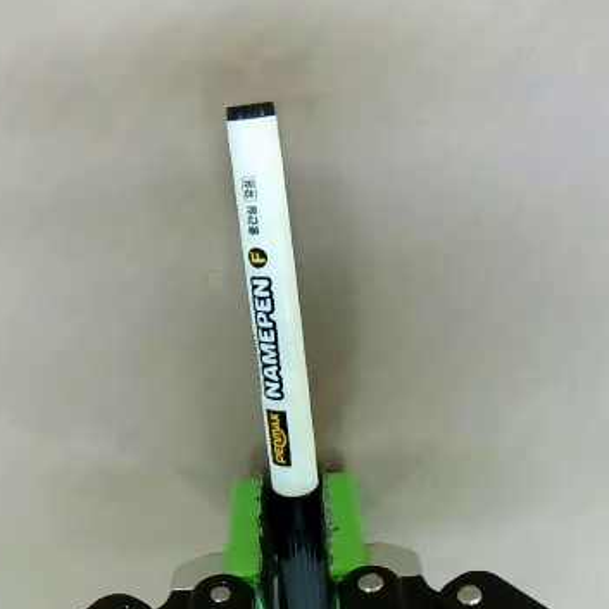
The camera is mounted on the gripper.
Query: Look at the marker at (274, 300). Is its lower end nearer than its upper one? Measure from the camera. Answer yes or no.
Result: No
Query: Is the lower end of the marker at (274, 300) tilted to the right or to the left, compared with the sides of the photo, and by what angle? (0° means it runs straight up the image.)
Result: 7° right
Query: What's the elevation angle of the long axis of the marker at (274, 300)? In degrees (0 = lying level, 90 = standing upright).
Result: 7°
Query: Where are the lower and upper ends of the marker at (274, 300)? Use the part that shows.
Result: (298, 496) and (248, 104)
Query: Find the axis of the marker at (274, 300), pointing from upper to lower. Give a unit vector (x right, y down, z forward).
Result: [0.11, 0.97, 0.21]
